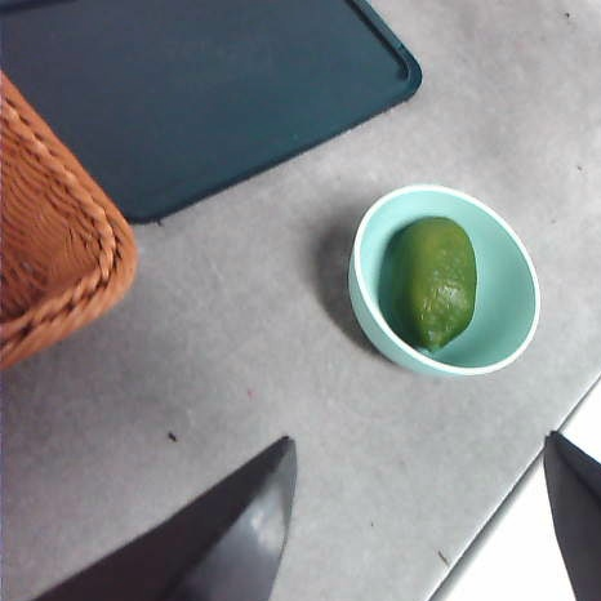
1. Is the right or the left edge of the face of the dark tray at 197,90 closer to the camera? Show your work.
Normal (right, down, forward): [0.25, -0.40, -0.88]
Result: left
